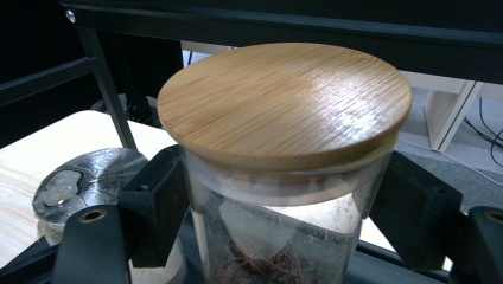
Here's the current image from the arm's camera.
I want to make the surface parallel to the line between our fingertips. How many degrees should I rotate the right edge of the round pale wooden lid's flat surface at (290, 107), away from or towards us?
turn it 4° away from us
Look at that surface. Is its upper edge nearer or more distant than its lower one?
more distant
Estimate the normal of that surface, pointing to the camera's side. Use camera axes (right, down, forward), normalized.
x=-0.06, y=-0.75, z=-0.66
